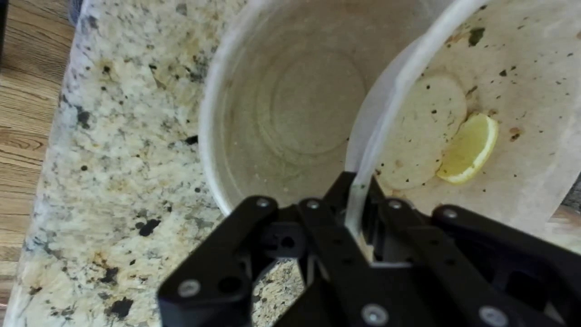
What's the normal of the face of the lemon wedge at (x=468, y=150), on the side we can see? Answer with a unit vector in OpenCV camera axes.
x=-0.62, y=-0.09, z=-0.78
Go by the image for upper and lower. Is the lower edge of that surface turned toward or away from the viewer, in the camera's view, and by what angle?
7 deg toward
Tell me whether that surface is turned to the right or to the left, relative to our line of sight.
left
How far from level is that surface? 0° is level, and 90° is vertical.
66 deg
